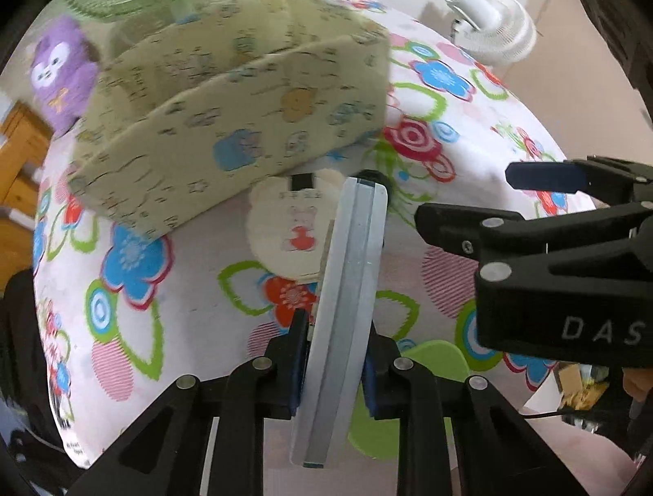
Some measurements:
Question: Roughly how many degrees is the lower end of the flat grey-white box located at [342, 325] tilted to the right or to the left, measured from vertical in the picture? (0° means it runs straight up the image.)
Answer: 10° to the left

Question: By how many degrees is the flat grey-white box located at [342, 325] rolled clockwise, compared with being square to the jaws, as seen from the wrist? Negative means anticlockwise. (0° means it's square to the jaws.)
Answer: 11

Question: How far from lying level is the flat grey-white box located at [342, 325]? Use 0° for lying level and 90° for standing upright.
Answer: 0°

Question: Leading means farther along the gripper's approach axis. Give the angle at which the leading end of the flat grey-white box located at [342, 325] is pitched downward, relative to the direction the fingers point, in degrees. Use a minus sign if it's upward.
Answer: -60

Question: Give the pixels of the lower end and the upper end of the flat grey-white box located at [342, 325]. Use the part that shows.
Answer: [313, 469] and [364, 178]

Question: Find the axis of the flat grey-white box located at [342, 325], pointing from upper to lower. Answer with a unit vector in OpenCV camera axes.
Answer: (-0.17, 0.95, -0.27)

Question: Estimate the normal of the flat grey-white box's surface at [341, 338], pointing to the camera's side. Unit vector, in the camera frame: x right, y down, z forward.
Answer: (0.03, -0.26, -0.96)

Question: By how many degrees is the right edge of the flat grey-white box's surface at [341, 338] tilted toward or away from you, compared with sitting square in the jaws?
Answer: 2° away from me

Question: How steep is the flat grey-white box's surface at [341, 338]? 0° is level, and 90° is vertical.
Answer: 1°

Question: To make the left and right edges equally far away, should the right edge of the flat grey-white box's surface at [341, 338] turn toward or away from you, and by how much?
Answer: turn it 5° toward me

